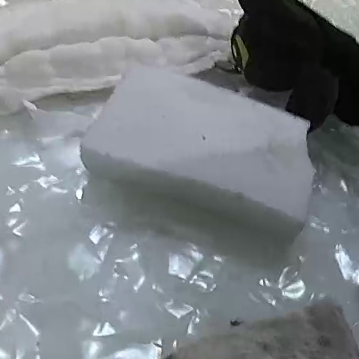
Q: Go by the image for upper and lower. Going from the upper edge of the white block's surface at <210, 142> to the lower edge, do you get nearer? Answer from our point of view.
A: Yes.
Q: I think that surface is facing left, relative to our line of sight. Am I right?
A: No.
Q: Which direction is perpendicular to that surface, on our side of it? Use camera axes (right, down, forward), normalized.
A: [0.16, -0.53, -0.83]
